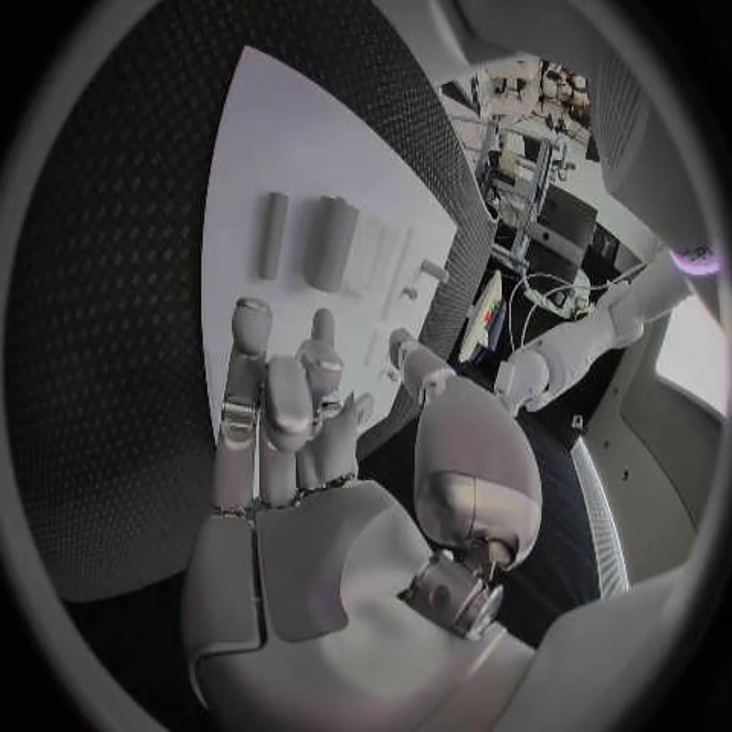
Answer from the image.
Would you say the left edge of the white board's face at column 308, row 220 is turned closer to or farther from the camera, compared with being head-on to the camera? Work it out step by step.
Normal (right, down, forward): x=0.68, y=0.54, z=-0.50
Result: closer to the camera
